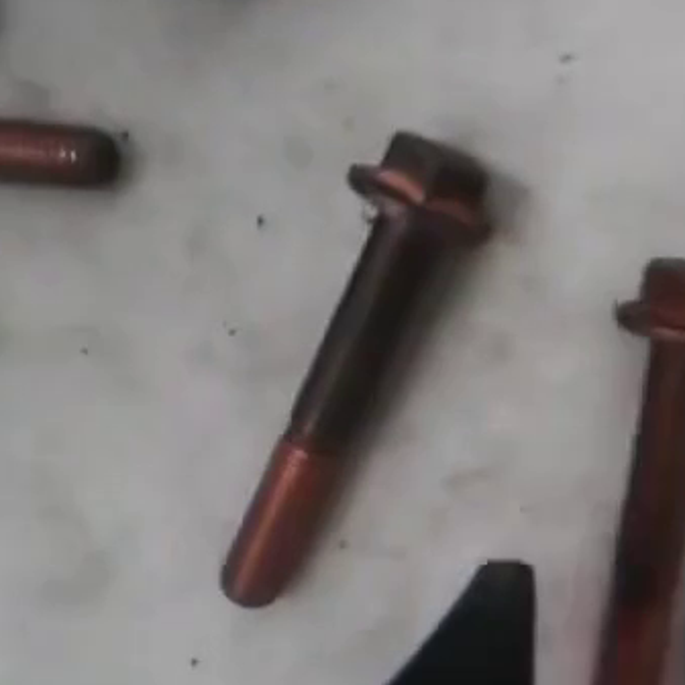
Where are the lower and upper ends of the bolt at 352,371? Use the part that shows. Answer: 243,606 and 454,150
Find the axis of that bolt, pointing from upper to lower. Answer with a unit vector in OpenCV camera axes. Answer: (-0.38, 0.86, 0.34)
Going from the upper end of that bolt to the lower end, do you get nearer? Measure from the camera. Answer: Nope.
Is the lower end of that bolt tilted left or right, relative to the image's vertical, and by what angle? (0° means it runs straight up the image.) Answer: Left by 25 degrees.
